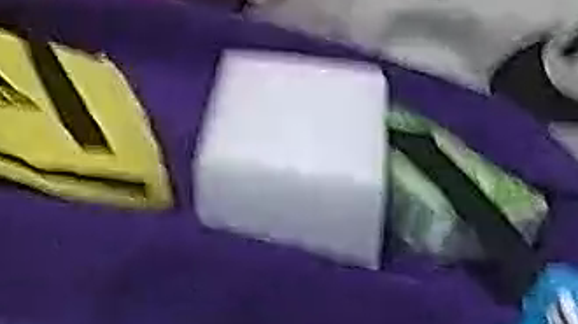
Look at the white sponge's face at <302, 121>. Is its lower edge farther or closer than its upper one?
Closer.

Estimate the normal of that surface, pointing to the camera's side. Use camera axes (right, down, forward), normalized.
[0.05, -0.86, -0.51]

